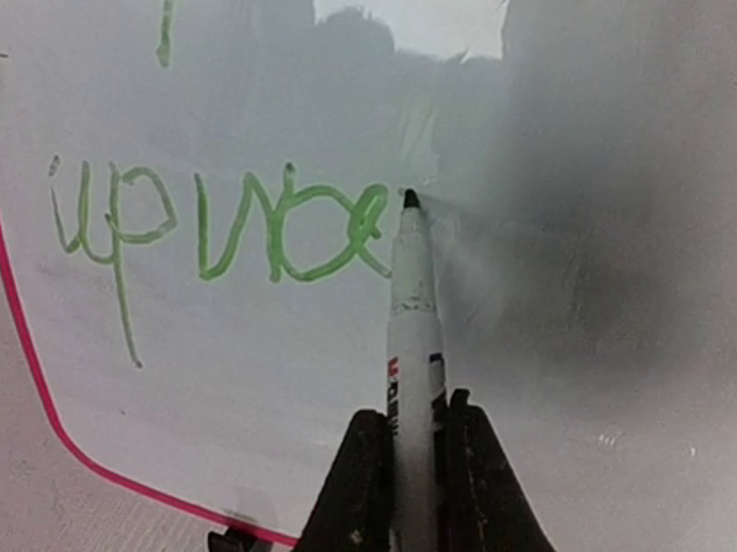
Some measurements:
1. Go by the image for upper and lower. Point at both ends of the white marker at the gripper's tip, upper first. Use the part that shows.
column 414, row 190 and column 415, row 551
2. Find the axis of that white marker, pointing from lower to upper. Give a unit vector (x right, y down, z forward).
(0.06, -0.68, 0.73)
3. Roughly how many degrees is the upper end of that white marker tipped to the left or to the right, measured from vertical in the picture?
0 degrees
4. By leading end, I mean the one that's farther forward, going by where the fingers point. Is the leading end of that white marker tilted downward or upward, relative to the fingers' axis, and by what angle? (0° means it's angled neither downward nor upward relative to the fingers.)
upward by 2 degrees
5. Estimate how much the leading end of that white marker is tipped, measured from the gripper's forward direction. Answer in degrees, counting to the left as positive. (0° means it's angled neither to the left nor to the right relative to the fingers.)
0
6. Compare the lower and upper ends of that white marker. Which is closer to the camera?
the lower end
